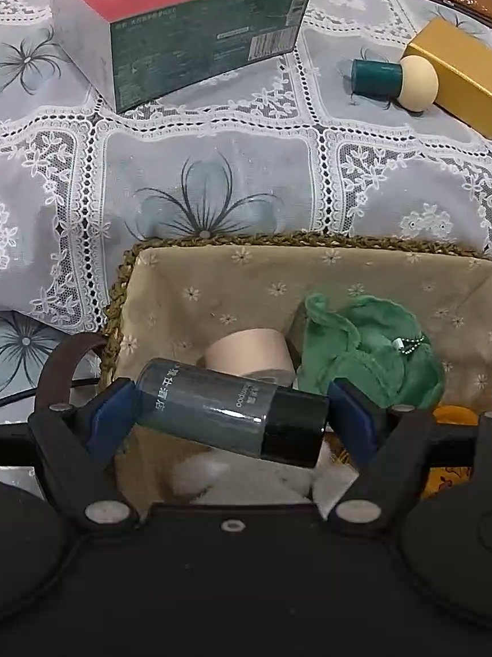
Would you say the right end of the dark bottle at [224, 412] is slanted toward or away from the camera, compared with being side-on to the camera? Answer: toward
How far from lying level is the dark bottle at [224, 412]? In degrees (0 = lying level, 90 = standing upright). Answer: 16 degrees
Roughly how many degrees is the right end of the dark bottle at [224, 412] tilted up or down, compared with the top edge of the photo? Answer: down by 16 degrees
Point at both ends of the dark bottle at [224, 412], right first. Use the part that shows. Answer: [323, 438] and [126, 382]
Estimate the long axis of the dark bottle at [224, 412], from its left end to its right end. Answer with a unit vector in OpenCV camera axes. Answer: x=0.95, y=0.23, z=-0.21
